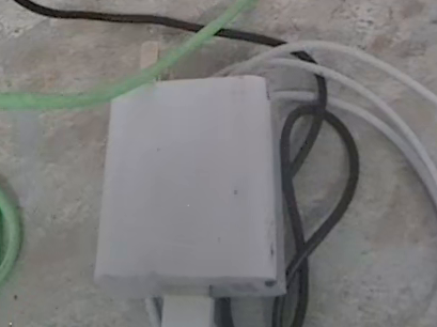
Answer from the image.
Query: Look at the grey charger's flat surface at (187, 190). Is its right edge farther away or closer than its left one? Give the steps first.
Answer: Normal (right, down, forward): x=-0.16, y=-0.27, z=-0.95
Result: Closer.
